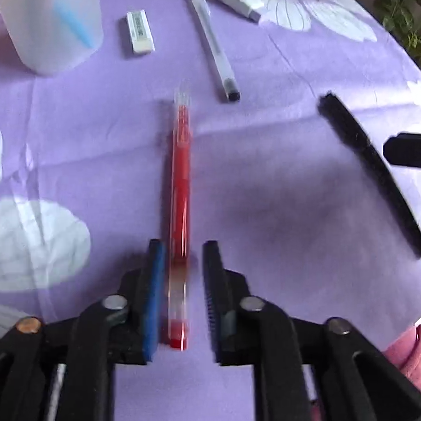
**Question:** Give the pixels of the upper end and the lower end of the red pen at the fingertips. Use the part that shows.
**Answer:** (183,91) and (176,350)

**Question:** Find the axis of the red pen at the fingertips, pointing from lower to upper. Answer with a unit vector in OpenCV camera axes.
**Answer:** [-0.01, -0.95, 0.30]

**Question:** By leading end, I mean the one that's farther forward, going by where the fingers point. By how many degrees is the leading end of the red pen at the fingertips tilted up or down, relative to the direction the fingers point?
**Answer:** 51 deg up

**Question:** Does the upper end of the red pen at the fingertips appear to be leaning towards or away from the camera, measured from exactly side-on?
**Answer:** away from the camera

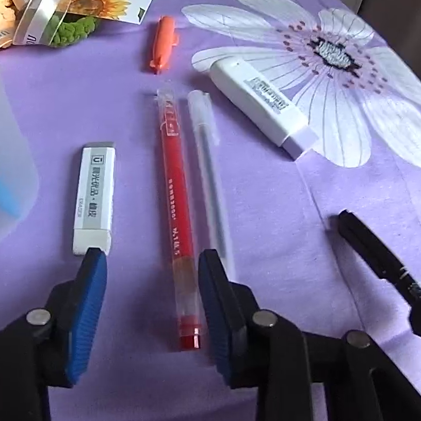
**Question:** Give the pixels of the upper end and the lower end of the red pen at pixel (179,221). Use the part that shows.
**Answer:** (165,91) and (191,350)

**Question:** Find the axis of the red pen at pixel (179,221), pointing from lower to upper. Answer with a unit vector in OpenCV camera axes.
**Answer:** [-0.14, -0.89, 0.43]

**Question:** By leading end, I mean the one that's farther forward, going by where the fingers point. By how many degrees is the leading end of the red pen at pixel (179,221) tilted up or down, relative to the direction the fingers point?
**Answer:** 42 deg up

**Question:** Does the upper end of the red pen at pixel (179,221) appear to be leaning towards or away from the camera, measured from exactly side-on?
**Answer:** away from the camera

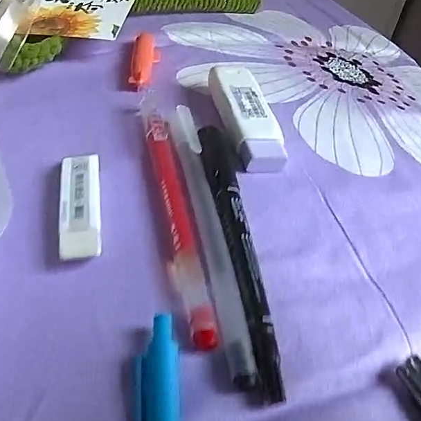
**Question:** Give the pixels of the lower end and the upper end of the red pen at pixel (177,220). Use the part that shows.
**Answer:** (207,350) and (147,92)

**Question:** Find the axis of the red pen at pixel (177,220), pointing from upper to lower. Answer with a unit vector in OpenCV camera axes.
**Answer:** [0.21, 0.75, -0.63]

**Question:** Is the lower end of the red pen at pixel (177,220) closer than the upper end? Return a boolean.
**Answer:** true

